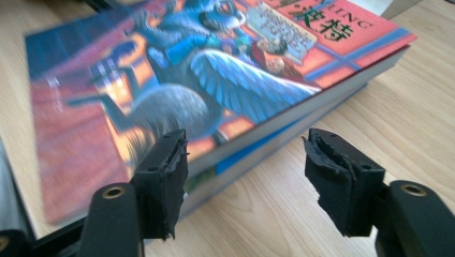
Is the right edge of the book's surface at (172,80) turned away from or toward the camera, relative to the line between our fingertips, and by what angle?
1° toward the camera.
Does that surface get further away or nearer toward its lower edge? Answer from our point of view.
Nearer.
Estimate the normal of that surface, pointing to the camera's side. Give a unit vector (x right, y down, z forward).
x=-0.01, y=-0.56, z=-0.83
